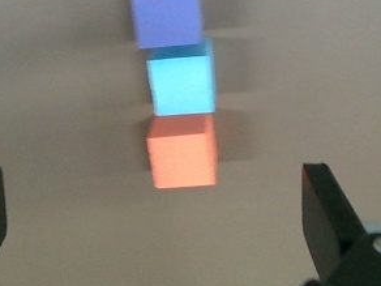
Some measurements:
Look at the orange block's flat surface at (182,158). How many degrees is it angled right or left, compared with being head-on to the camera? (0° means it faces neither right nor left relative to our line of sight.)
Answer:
6 deg left
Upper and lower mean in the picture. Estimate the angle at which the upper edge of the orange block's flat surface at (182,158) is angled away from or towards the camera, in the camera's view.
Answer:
30 deg towards
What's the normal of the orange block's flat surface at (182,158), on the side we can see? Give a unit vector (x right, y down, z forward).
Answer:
[-0.07, 0.48, -0.87]
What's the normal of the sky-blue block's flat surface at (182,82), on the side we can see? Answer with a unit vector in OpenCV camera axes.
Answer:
[-0.11, 0.50, -0.86]
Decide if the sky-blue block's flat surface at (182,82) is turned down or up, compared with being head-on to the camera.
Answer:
Down
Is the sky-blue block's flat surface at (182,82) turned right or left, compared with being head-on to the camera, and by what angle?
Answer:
8 deg left
